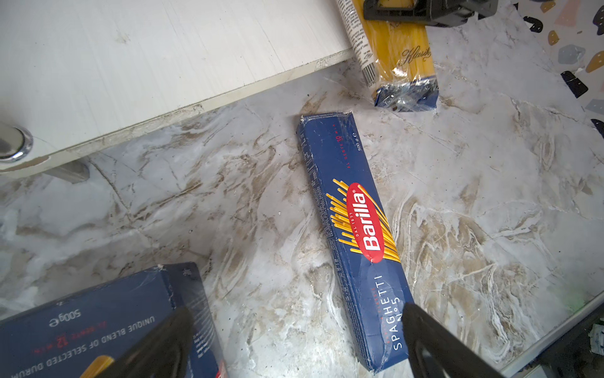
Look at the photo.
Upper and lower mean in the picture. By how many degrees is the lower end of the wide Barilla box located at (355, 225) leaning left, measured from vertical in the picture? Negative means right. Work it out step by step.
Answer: Ends: lower (394, 370); upper (323, 108)
Result: -15
